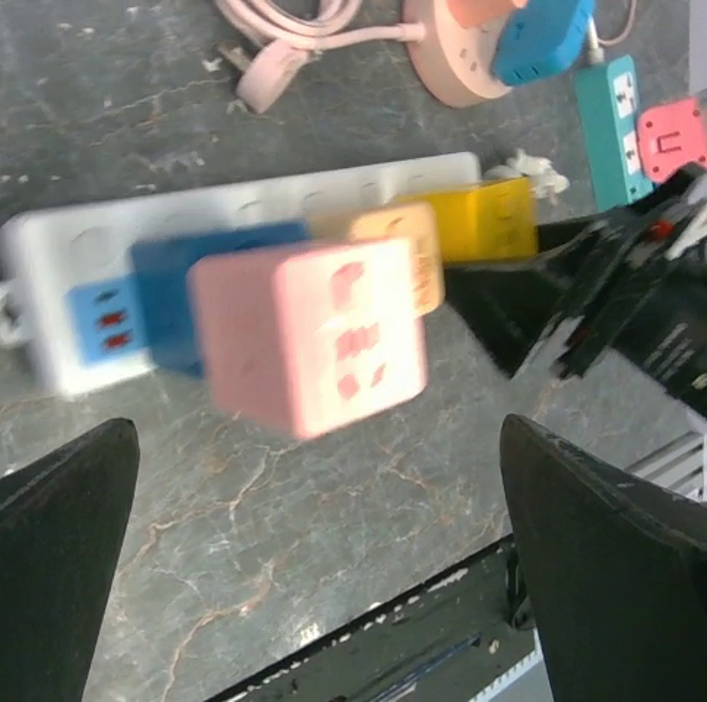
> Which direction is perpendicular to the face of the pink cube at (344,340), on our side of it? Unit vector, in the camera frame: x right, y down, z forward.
x=0.60, y=0.08, z=-0.79
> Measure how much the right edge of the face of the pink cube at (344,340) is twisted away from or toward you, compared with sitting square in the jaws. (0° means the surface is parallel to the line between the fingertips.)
34° away
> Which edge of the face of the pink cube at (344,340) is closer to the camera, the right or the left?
Left
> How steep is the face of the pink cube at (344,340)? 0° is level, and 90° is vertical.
4°
